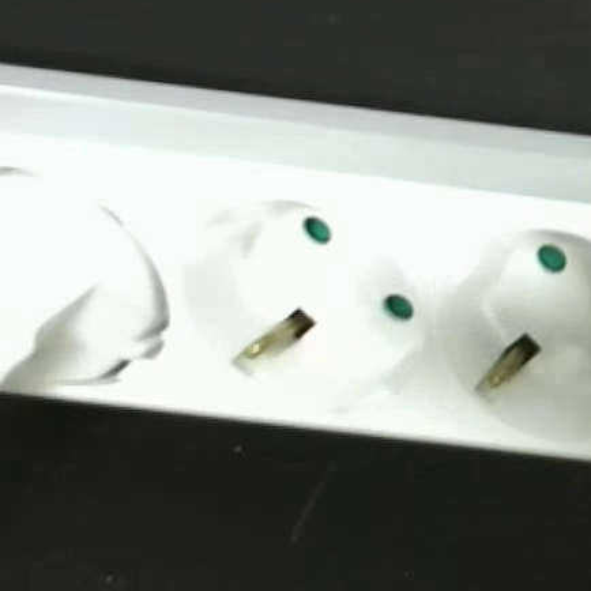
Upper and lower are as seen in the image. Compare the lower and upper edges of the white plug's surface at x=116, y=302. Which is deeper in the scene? the lower edge
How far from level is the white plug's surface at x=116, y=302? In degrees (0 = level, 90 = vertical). 5°
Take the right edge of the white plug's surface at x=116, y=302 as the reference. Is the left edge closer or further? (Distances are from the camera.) further
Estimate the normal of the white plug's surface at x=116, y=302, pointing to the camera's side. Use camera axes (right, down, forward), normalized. (-0.43, 0.32, -0.84)
